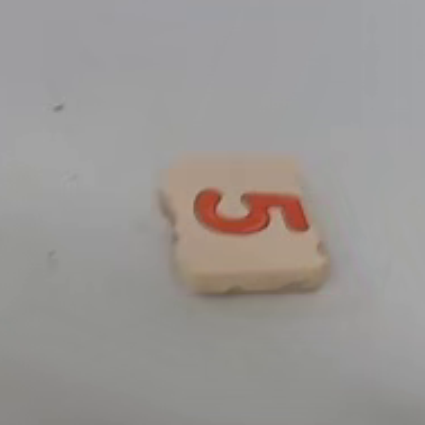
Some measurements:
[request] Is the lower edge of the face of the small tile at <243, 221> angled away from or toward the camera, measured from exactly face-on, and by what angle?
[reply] 52° toward the camera
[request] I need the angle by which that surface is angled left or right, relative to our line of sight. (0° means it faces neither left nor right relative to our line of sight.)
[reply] 7° right
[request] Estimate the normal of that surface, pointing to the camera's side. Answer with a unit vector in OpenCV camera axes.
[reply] [0.05, -0.79, -0.61]
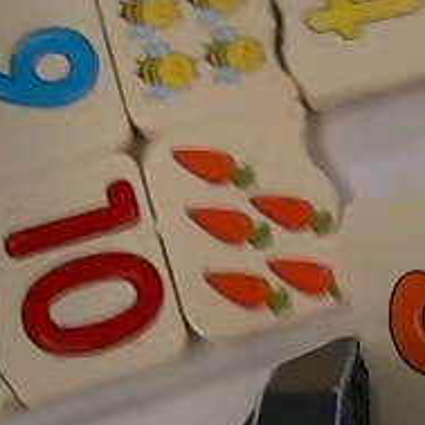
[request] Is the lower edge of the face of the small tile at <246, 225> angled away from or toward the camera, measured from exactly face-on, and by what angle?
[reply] 20° toward the camera
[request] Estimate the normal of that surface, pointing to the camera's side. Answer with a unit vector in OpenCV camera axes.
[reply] [-0.06, -0.36, -0.93]
